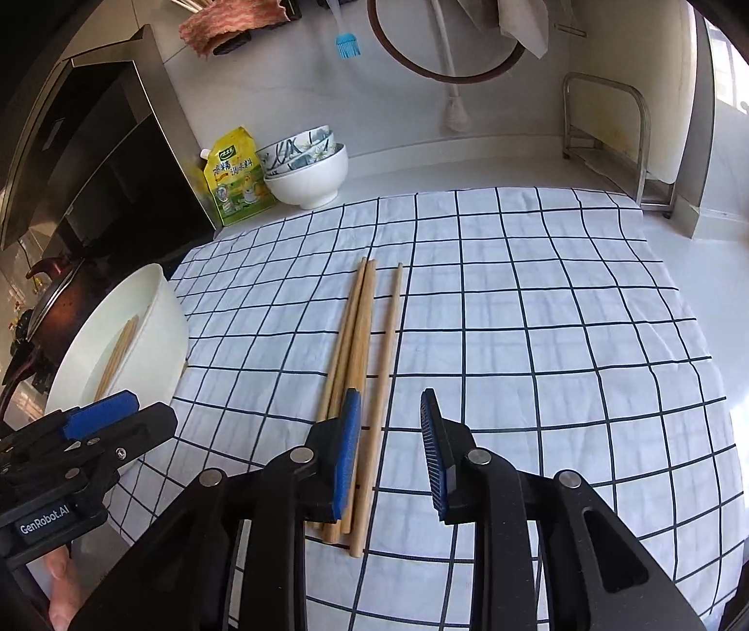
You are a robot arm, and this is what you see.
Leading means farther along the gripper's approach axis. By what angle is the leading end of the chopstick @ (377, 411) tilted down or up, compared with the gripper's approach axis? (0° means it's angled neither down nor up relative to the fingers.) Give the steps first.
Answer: Ends: upper (400, 263); lower (355, 557)
Axis, lower to upper (right, down, forward): x=0.16, y=-0.75, z=0.64
Fingers: x=0.05, y=-0.20, z=0.98
Result: 37 degrees up
